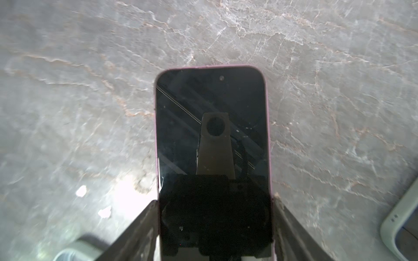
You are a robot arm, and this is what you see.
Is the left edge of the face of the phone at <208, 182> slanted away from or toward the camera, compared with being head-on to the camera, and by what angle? 3 degrees away
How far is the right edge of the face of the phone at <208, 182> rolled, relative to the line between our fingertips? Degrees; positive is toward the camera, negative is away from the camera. 2
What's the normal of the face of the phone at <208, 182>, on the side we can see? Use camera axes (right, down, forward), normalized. (-0.05, -0.05, -1.00)
